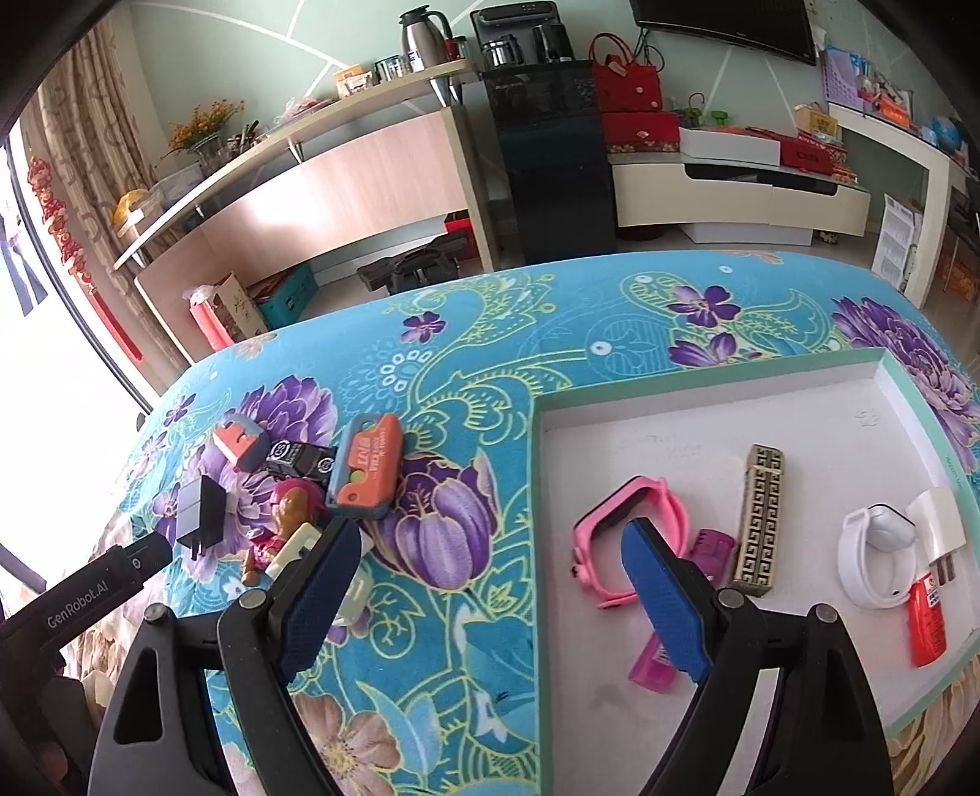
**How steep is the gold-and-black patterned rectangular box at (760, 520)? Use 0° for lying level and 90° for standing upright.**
1°.

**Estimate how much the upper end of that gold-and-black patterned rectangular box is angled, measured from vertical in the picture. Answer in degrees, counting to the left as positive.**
-7

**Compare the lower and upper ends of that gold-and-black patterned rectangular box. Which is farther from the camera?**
Upper.

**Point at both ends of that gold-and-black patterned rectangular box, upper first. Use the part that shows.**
(766, 444) and (747, 596)

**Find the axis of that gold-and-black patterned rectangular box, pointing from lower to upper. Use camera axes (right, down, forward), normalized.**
[0.46, -0.70, 0.54]

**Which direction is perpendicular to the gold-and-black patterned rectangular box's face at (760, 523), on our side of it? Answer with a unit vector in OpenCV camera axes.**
[-0.25, -0.69, -0.68]

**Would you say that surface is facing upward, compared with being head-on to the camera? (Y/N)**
Y

